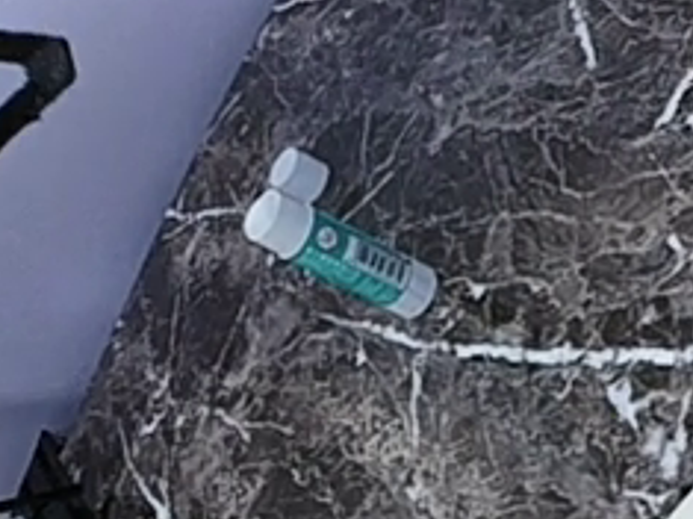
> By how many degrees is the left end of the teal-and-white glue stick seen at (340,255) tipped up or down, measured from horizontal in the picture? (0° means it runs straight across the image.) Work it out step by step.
Ends: left (250,209); right (431,302)
Result: up by 27 deg
